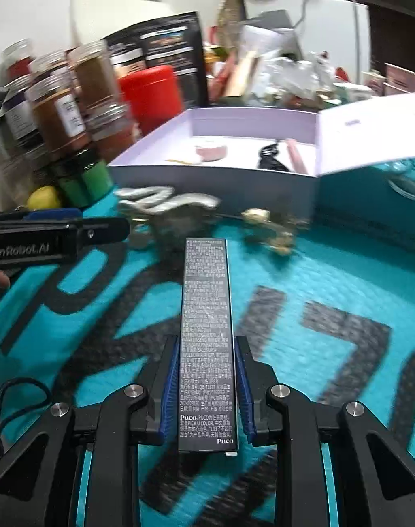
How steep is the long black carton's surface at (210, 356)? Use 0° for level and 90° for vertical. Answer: 9°.
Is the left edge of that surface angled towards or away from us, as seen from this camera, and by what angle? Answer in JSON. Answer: {"direction": "towards", "degrees": 1}
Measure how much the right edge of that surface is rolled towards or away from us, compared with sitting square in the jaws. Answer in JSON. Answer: {"direction": "none", "degrees": 0}
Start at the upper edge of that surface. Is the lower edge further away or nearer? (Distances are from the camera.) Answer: Nearer.
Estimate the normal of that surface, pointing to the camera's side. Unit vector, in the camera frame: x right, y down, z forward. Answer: (0.01, -0.63, -0.78)
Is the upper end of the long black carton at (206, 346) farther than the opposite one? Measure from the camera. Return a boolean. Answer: True
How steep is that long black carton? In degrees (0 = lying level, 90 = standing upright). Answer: 3°.
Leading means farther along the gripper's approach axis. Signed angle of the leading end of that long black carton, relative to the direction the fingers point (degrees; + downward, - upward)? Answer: -39
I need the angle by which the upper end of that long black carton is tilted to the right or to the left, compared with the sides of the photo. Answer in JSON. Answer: {"direction": "left", "degrees": 2}
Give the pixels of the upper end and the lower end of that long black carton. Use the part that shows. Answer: (203, 238) and (209, 454)
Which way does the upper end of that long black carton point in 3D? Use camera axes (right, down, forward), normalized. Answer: (-0.03, -0.78, 0.63)
